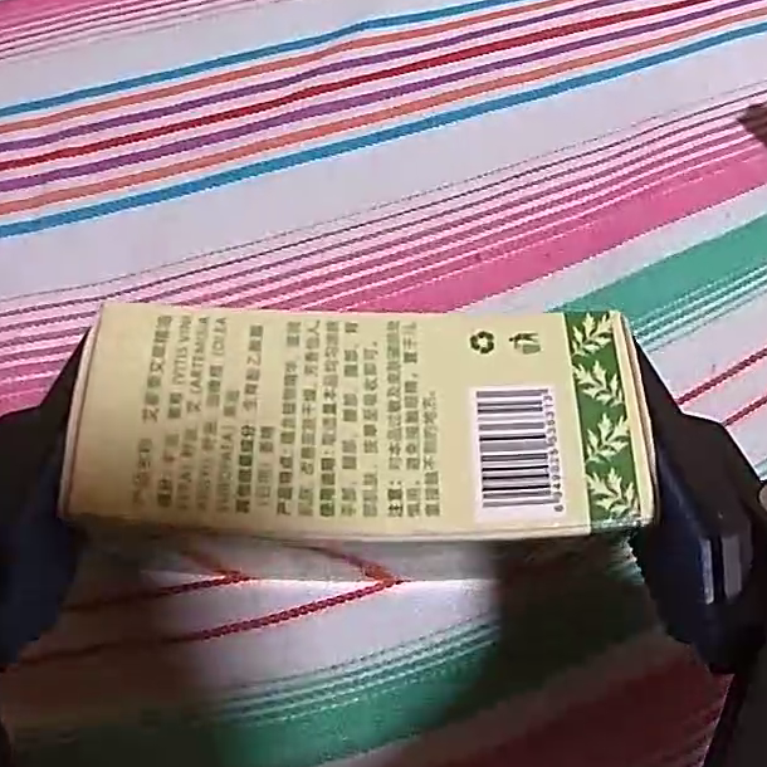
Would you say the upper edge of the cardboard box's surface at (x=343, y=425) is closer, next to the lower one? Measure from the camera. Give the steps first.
Normal (right, down, forward): (0.06, -0.43, -0.90)
Result: No

